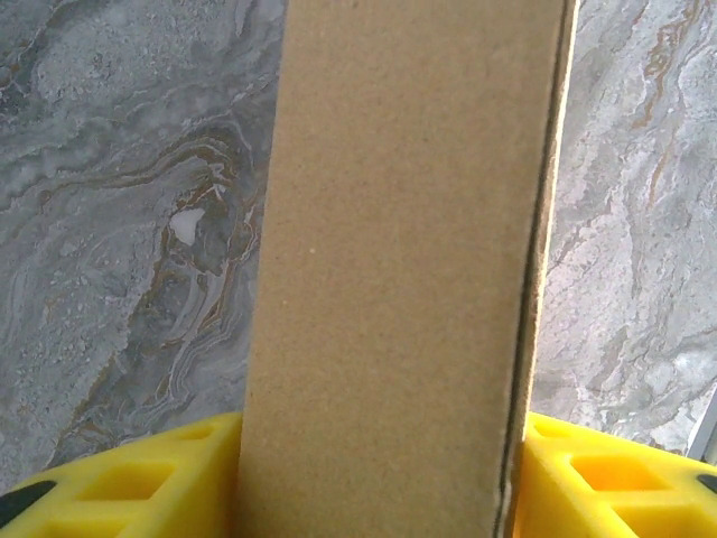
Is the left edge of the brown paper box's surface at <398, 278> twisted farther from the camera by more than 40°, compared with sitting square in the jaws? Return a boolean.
false

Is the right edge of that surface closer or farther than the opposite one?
closer

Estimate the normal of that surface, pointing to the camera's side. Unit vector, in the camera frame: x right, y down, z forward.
x=-0.32, y=0.00, z=-0.95

